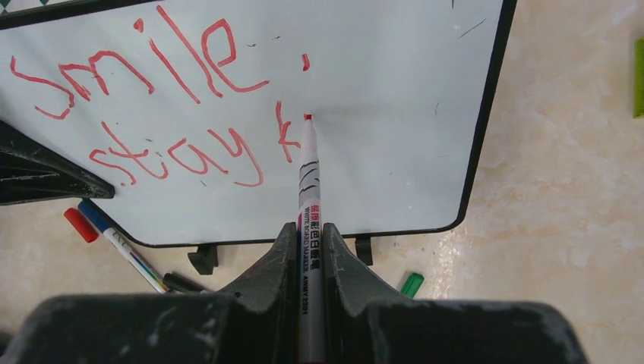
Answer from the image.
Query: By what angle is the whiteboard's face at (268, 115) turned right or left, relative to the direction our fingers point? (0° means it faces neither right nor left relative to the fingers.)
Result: 5° left.
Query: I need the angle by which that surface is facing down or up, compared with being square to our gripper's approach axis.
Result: 1° down.
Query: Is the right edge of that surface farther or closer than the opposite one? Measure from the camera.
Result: Closer.
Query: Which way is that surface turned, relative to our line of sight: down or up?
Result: Down.
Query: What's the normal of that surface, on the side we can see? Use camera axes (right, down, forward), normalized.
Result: x=-0.08, y=0.76, z=-0.64
